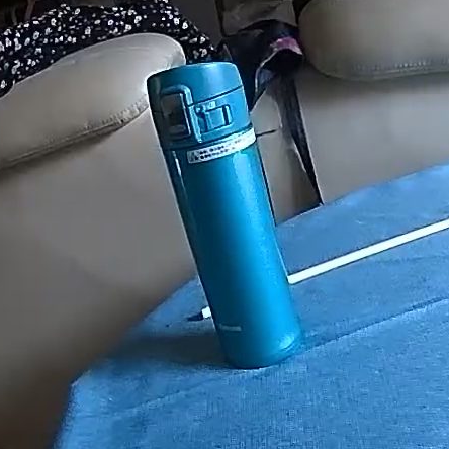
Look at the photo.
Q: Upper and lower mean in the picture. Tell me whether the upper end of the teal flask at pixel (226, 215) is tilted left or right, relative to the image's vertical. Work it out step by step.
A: Ends: upper (192, 62); lower (265, 368)
Result: left
